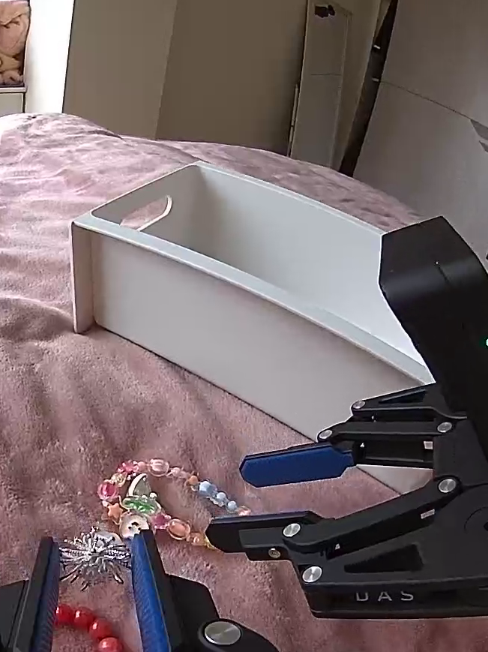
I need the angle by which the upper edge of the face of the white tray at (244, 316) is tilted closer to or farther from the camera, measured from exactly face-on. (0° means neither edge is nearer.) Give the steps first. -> Normal (right, down, forward): x=-0.43, y=0.54, z=-0.72
Result: 36 degrees closer
